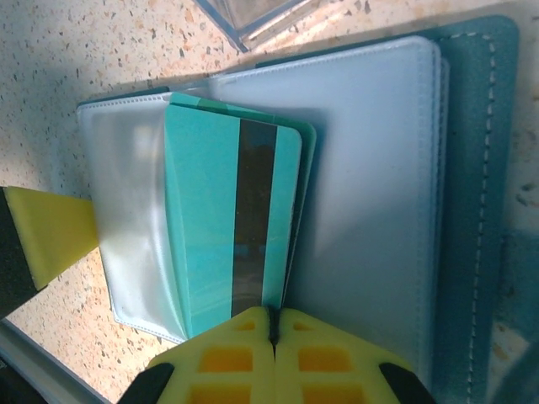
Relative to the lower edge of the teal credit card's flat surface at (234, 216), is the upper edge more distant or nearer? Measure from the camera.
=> nearer
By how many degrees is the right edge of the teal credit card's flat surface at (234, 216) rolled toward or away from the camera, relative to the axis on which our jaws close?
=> toward the camera by 27 deg
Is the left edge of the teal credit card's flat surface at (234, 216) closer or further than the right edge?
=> further
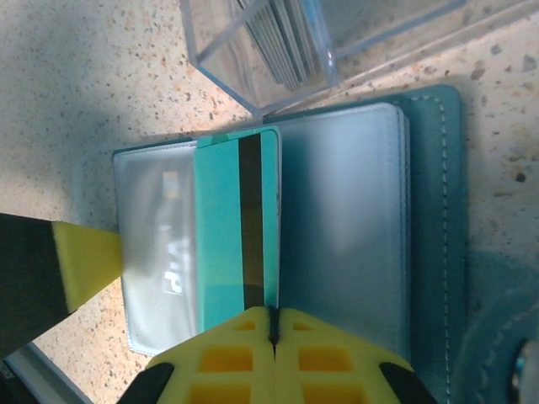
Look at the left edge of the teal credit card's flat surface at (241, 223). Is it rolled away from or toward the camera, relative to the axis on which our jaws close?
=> away from the camera
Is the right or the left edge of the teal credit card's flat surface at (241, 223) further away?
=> the left edge
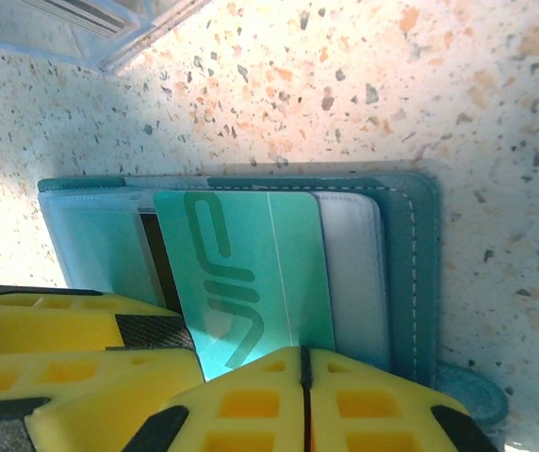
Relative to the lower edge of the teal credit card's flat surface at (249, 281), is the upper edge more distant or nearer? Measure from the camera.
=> nearer
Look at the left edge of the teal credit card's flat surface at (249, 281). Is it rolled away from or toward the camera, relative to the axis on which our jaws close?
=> away from the camera
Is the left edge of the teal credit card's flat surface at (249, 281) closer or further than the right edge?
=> further
